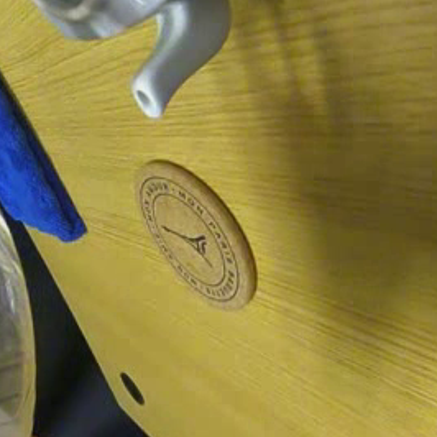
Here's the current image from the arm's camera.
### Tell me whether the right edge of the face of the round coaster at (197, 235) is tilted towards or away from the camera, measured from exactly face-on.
Towards

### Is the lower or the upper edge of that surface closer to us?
Upper

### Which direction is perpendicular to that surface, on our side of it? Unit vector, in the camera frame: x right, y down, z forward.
x=-0.68, y=0.52, z=-0.52

